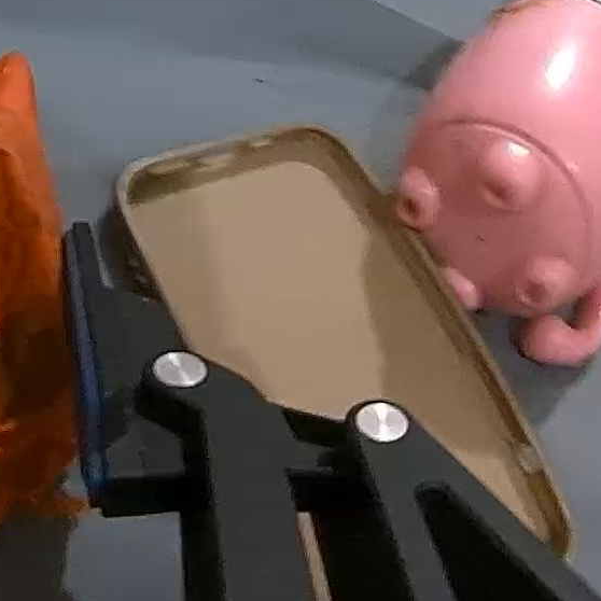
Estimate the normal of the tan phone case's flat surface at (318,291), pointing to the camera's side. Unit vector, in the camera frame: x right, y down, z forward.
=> (0.42, -0.44, -0.79)
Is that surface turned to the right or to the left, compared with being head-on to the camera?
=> Right
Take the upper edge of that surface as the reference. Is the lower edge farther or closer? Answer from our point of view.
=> Closer
